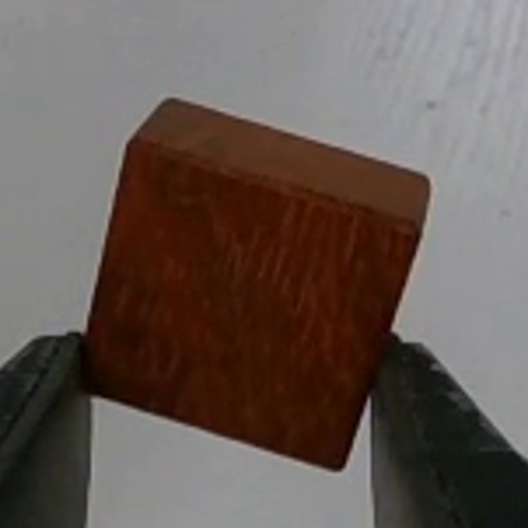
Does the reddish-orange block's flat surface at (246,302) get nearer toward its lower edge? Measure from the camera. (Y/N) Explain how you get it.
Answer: Normal (right, down, forward): (-0.18, 0.40, -0.90)
Result: N
